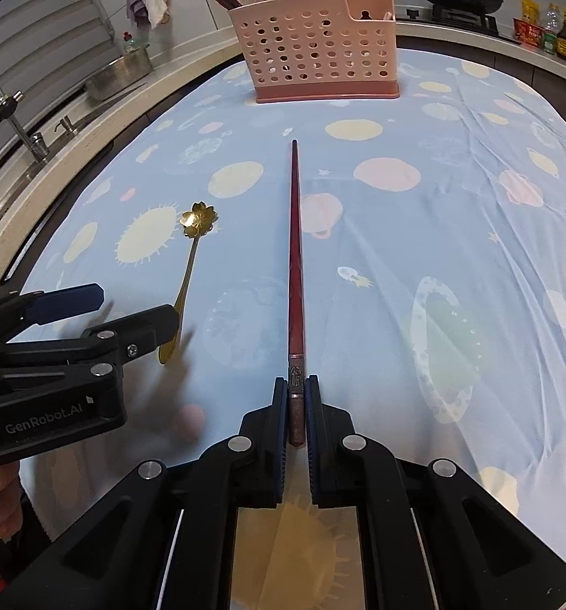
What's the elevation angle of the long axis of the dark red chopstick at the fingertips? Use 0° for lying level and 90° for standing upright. 2 degrees
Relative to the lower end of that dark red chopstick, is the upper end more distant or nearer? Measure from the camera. more distant
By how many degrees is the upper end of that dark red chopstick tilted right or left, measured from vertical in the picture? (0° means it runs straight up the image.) 1 degree left
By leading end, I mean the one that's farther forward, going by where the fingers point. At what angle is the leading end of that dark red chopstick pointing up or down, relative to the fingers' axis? 45 degrees up
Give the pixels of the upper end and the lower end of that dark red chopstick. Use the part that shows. column 294, row 140 and column 297, row 447
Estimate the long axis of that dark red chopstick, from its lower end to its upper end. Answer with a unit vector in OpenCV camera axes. (0.01, -0.85, 0.53)
